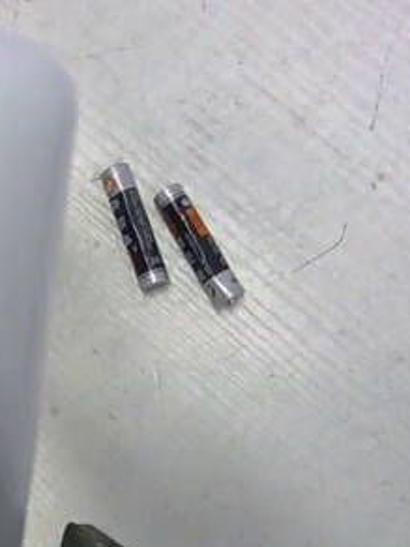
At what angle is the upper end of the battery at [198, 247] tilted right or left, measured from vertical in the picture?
left by 30°

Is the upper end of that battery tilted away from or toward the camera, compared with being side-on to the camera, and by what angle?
away from the camera by 12°

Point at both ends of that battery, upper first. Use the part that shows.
[164, 188] and [232, 305]

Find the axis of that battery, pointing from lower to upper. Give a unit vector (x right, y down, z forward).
(-0.49, -0.85, 0.18)

